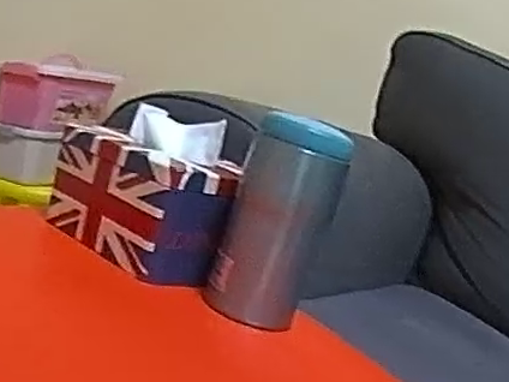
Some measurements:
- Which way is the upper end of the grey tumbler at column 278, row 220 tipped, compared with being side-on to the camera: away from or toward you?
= toward
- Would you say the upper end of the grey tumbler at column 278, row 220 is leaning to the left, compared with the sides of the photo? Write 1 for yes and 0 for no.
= 0
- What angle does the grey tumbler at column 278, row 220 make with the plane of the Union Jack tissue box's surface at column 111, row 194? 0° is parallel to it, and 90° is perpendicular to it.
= 1 degree
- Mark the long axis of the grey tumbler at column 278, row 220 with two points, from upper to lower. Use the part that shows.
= column 312, row 118 and column 243, row 322
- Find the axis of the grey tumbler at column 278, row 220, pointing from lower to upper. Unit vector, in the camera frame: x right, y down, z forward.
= [0.30, -0.94, -0.15]
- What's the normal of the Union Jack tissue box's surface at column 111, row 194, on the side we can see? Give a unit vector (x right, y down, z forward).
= [-0.72, -0.11, -0.68]
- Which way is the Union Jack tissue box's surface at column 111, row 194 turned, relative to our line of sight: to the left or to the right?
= left
